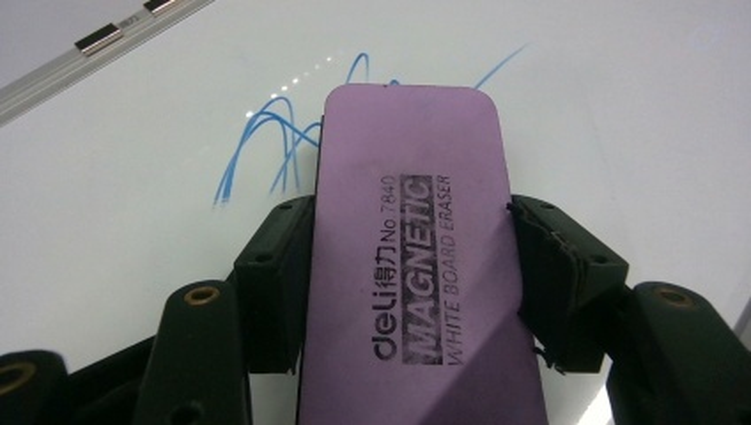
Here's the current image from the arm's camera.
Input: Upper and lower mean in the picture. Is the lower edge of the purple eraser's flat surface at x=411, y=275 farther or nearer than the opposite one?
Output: Nearer.
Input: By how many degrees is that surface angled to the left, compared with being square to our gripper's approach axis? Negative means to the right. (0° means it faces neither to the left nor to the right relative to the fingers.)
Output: -3
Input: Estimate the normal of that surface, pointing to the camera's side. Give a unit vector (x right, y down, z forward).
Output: x=0.04, y=-0.41, z=-0.91
